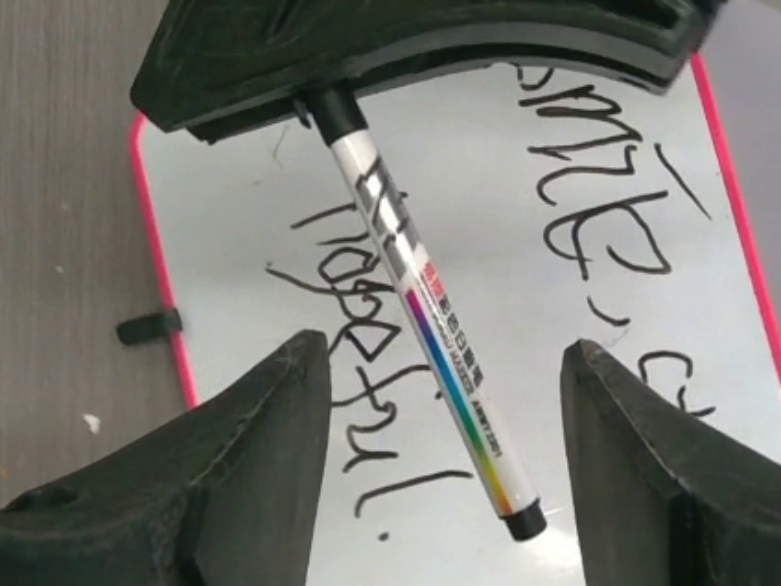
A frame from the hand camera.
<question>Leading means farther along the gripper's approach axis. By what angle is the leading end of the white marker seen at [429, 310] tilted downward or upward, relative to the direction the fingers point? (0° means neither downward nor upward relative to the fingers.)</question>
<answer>Up by 38 degrees</answer>
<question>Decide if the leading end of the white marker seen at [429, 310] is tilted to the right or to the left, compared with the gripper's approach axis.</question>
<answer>Left</answer>
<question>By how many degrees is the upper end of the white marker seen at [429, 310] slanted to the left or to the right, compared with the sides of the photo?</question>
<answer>Left by 24 degrees</answer>
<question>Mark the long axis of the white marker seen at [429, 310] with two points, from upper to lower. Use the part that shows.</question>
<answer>[329, 87] and [532, 537]</answer>
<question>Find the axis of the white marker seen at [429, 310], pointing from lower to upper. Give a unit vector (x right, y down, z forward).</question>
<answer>x=-0.41, y=-0.91, z=0.02</answer>
